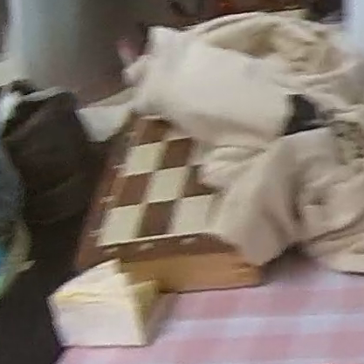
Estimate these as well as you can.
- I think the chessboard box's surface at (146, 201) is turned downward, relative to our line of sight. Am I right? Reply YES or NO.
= NO
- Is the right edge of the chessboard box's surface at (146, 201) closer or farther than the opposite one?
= closer
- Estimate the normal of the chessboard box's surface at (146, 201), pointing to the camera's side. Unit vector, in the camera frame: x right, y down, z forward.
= (-0.37, -0.65, -0.66)
